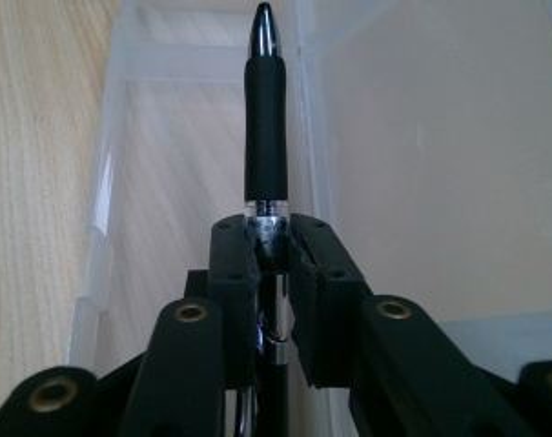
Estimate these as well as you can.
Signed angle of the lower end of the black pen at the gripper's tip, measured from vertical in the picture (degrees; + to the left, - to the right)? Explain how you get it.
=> Ends: lower [275, 434]; upper [264, 4]
Result: -1
